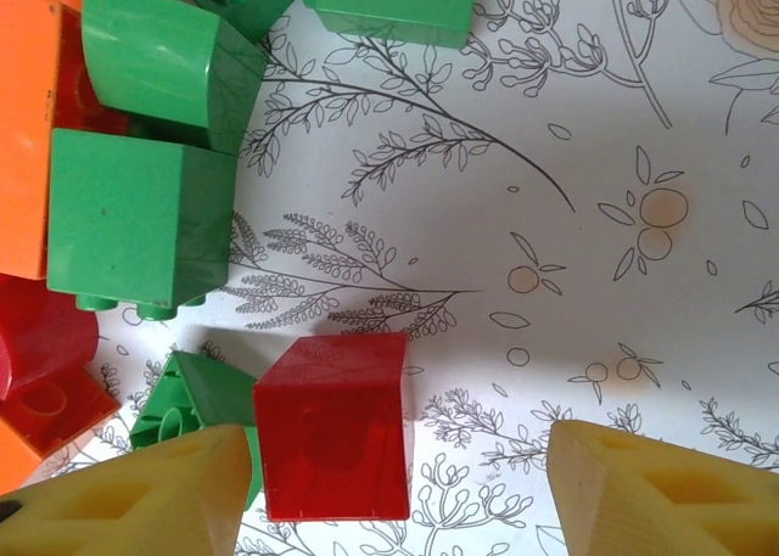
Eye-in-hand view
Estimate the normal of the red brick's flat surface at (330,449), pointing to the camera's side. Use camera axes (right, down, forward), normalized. [-0.08, 0.14, -0.99]
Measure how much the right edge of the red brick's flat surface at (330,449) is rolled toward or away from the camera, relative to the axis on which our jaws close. toward the camera by 4°
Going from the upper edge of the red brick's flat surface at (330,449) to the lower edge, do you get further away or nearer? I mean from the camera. further away
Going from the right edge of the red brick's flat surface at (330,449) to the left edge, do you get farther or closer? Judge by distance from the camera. farther
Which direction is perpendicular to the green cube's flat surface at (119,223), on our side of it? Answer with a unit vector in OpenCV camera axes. [-0.06, 0.16, -0.98]
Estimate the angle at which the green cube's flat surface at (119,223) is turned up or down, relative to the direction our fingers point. up by 17°
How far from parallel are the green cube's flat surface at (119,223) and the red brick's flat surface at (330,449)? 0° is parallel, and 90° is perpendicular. 2°
